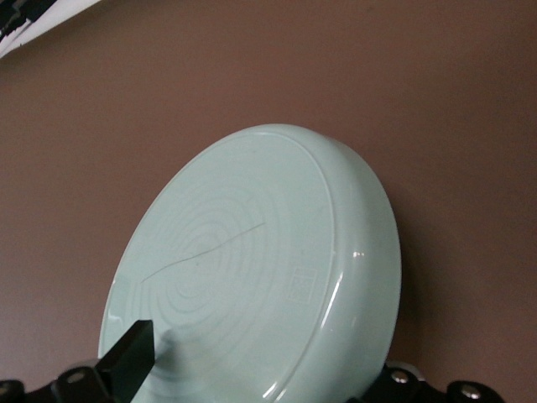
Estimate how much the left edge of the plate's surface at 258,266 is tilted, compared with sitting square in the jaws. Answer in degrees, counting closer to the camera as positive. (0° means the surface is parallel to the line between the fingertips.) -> -35
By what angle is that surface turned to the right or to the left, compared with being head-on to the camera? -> to the left by 40 deg
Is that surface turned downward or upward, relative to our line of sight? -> upward
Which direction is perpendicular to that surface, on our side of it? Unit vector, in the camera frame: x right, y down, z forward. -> [-0.59, -0.42, -0.69]
